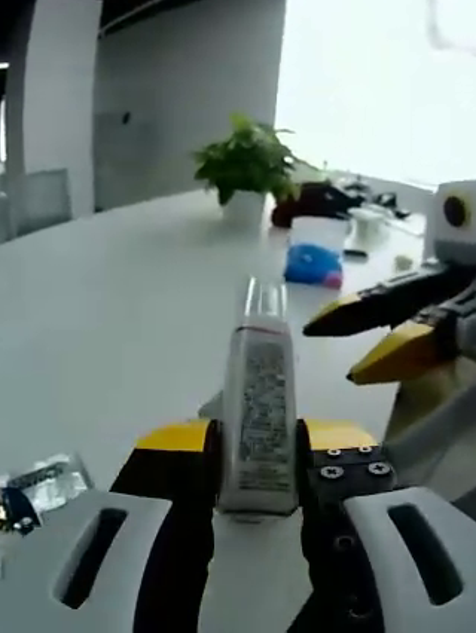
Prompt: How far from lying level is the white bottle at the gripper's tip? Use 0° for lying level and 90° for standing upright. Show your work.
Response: Ends: upper (262, 277); lower (256, 515)
Axis, lower to upper (right, down, forward): (0.07, -0.73, 0.69)
Up: (0.04, -0.84, -0.55)
Result: 13 degrees

